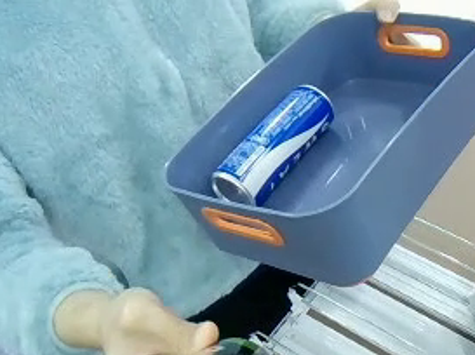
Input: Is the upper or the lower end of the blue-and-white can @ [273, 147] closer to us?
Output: The lower end
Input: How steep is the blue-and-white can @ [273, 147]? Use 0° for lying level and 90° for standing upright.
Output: 2°
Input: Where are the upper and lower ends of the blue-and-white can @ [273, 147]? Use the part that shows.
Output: [323, 93] and [226, 203]
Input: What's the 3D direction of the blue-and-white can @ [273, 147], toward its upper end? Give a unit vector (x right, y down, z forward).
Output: [0.59, -0.71, 0.38]
